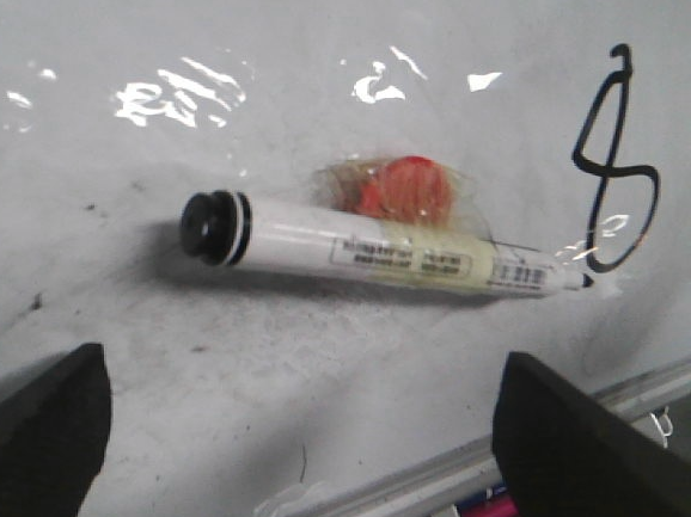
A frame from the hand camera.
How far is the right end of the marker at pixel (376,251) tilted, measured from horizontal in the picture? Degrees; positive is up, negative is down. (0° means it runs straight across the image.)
-9
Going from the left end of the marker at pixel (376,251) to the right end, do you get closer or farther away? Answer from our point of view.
farther away
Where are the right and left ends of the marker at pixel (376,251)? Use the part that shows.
(591,283) and (180,222)
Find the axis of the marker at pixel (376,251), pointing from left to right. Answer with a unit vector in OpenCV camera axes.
x=0.76, y=0.10, z=0.64
